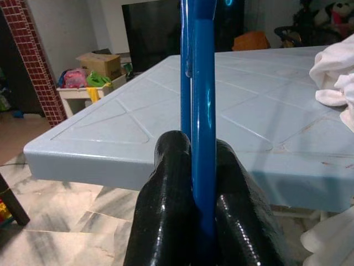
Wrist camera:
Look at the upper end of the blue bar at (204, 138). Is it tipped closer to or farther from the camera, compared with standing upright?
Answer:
farther from the camera
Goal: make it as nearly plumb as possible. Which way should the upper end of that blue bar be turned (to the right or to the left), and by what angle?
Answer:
turn it to the left by 2°
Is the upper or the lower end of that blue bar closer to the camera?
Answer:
the lower end
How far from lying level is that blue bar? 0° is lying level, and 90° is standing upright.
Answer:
52°
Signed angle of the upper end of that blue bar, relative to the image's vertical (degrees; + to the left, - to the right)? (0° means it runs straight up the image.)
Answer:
1
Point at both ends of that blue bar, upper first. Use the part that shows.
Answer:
(202, 15) and (205, 265)
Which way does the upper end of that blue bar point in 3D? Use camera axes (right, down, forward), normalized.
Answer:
[0.01, -0.98, 0.18]
